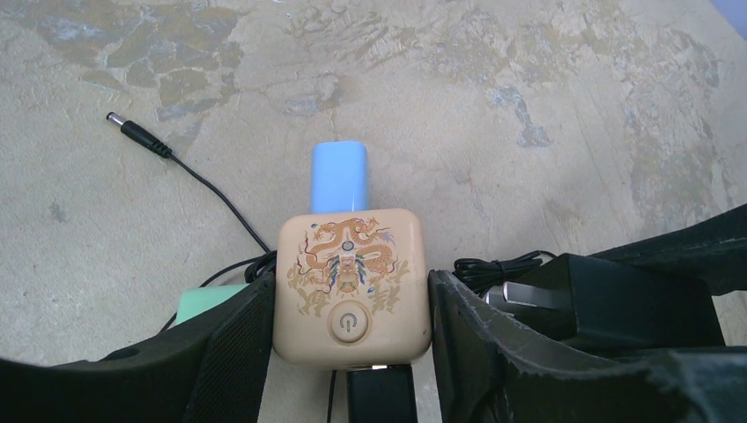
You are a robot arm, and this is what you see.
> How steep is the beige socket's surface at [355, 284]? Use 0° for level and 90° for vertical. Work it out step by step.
Normal (right, down, forward): [-0.06, -0.41, -0.91]
Up: [0.27, -0.31, -0.91]
Result: 20 degrees.
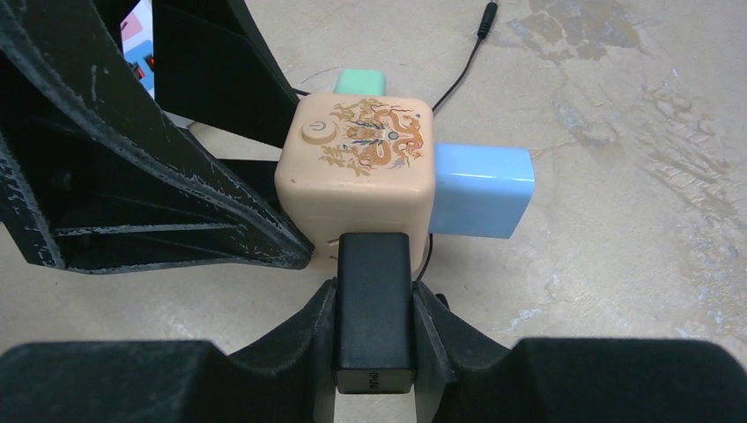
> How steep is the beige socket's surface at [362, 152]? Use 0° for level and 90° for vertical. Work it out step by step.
Normal (right, down, forward): [0.01, -0.58, -0.81]
Up: [-0.05, -0.28, -0.96]
Result: 20 degrees.
